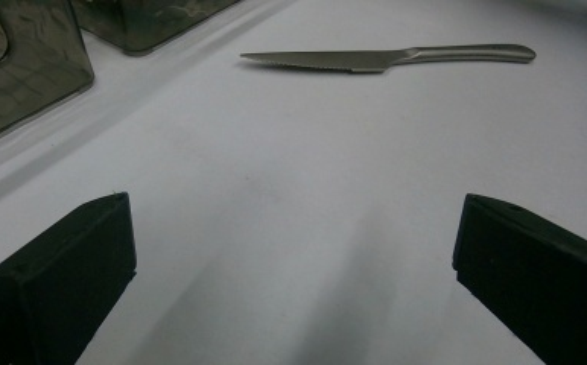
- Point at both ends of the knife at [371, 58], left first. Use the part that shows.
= [241, 63] and [535, 51]
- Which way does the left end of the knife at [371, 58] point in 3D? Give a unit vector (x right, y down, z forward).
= x=-0.93, y=0.14, z=-0.33
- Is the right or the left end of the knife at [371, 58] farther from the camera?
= The right end
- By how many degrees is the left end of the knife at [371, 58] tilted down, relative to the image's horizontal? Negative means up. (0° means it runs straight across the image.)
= 2
